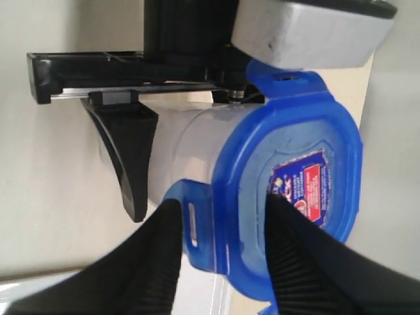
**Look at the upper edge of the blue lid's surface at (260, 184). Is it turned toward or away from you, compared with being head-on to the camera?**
toward me

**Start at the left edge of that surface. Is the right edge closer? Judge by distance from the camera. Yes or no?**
no

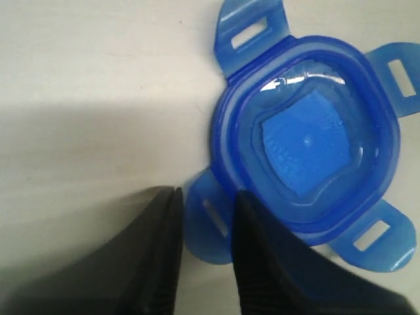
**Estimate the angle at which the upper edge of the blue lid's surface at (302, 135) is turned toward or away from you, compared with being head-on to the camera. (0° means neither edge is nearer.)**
toward me by 3 deg

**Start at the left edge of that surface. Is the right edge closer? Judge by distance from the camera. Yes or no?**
no

